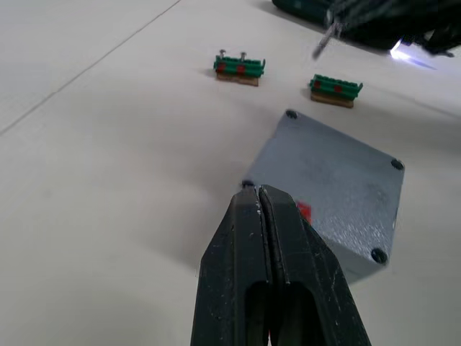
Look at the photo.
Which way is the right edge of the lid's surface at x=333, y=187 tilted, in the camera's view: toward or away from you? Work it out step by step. Normal (right, down, forward): x=0.14, y=-0.58, z=-0.80
Result: Away.
